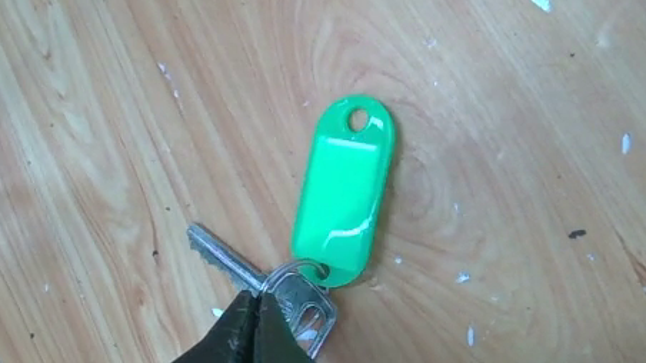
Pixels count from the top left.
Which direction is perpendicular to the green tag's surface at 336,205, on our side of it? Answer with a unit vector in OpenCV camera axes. (-0.37, -0.03, -0.93)
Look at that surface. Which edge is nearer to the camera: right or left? Right.
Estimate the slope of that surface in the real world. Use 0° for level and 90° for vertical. 2°.
